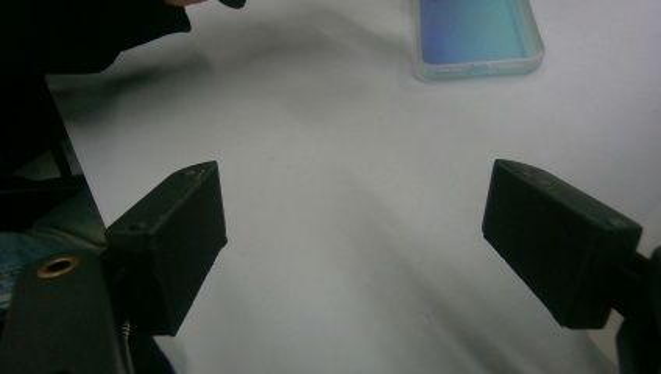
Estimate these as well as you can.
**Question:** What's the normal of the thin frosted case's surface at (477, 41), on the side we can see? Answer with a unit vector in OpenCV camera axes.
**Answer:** x=-0.20, y=-0.52, z=-0.83

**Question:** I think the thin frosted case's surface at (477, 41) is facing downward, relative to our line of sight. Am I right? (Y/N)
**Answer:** N

